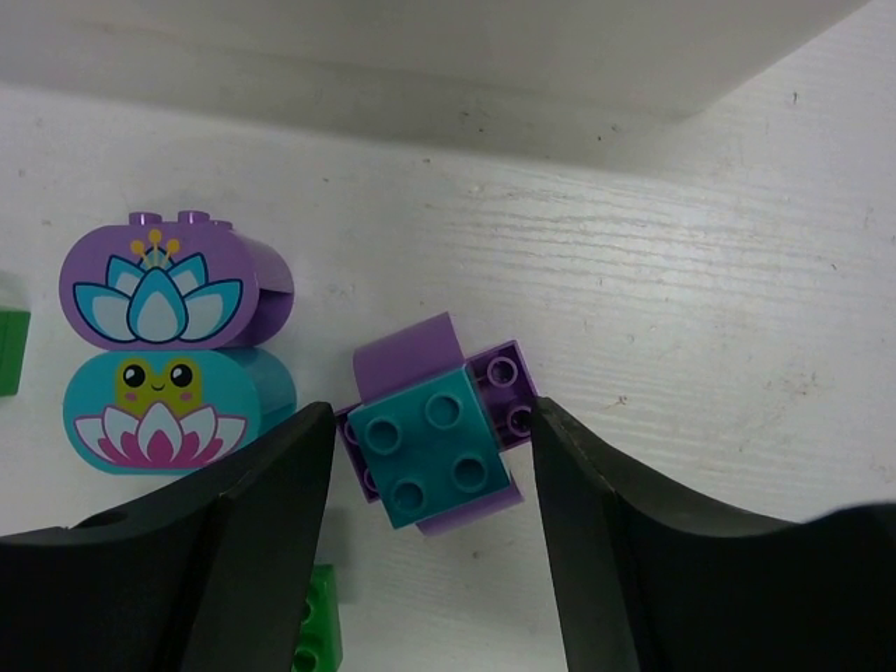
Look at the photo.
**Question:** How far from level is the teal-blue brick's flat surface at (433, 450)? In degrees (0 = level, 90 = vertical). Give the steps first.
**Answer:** Normal (right, down, forward): x=-0.06, y=0.00, z=-1.00
Up: x=-0.06, y=0.03, z=-1.00
Result: 1°

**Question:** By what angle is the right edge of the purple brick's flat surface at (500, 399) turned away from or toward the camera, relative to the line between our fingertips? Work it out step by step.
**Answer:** Normal (right, down, forward): x=-0.08, y=-0.01, z=-1.00
Line between the fingertips: x=1.00, y=-0.01, z=-0.01
Result: 4° toward

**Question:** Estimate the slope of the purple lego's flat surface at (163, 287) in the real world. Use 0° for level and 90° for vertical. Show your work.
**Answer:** Normal (right, down, forward): x=-0.06, y=0.02, z=-1.00
Up: x=-0.06, y=0.03, z=-1.00
Result: 0°

